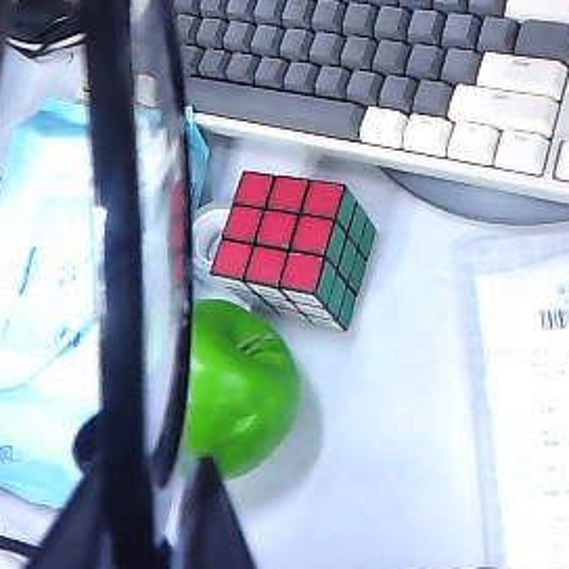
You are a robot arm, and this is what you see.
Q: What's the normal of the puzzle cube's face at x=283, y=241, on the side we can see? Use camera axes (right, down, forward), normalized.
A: [-0.34, -0.33, -0.88]
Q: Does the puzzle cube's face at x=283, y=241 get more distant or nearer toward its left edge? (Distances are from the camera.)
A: More distant
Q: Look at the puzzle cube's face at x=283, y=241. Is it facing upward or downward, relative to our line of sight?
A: Upward
